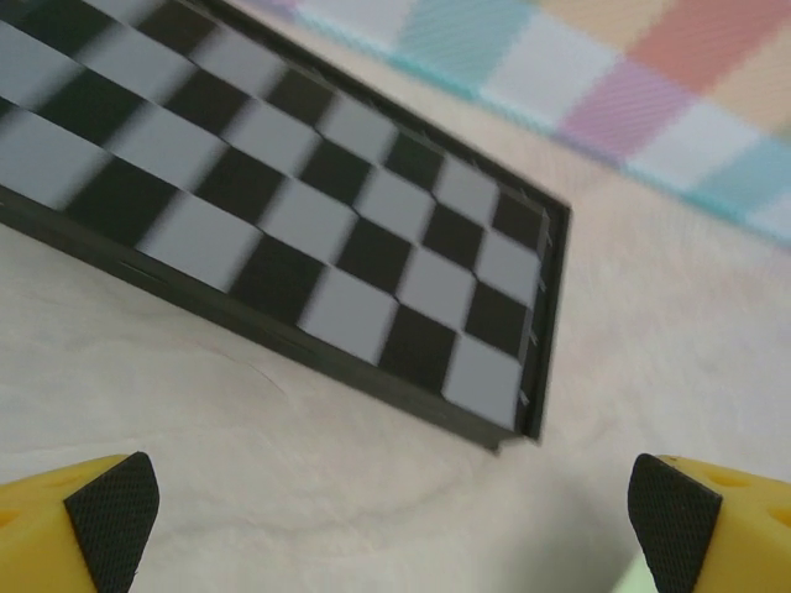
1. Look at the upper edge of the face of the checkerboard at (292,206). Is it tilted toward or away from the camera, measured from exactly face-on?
Away from the camera.
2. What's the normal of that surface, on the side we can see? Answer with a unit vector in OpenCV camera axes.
x=0.39, y=-0.41, z=-0.82
